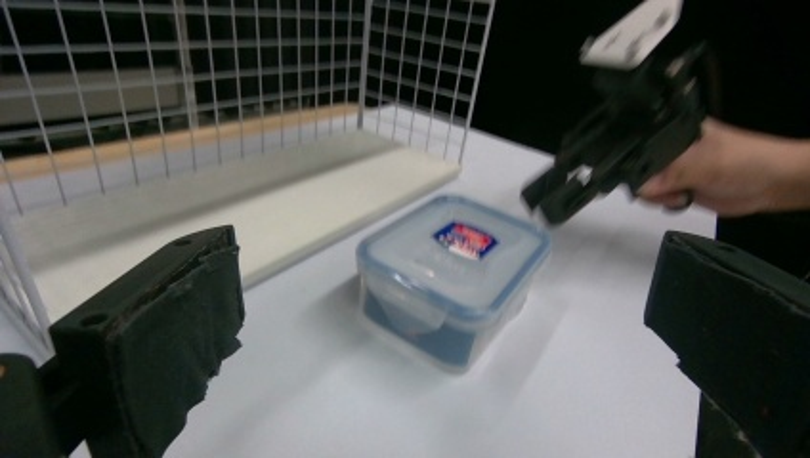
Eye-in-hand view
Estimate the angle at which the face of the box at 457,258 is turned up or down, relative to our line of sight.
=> 56° up
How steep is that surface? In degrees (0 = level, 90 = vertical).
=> 1°
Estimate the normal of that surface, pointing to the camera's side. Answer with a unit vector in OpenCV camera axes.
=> (0.14, -0.85, -0.51)
